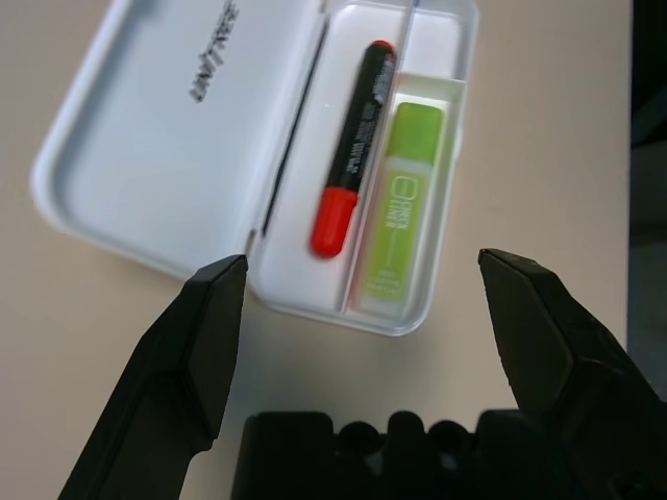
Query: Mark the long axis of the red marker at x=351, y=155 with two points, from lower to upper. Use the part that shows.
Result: x=323, y=257 and x=384, y=41
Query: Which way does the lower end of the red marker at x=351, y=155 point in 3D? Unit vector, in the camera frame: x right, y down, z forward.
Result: [-0.26, 0.93, -0.27]
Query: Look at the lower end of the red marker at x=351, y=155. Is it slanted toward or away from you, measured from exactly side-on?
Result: toward me
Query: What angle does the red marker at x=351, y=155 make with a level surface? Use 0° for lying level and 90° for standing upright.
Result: 2°
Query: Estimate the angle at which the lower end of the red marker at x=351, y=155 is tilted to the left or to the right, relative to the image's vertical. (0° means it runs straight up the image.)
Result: to the left by 16°
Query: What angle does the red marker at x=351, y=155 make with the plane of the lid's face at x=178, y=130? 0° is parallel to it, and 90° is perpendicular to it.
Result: 2°
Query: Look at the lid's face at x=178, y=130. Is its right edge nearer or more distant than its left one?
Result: more distant
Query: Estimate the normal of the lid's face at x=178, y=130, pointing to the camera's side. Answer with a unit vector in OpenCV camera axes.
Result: [0.85, 0.04, -0.53]
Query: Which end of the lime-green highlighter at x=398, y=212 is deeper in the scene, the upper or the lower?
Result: the upper end
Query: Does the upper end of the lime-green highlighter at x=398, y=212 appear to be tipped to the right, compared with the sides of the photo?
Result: yes
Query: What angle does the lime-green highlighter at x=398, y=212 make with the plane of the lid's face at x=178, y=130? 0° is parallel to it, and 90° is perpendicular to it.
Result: 2°
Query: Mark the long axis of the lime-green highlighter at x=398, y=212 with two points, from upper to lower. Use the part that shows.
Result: x=422, y=104 and x=374, y=313
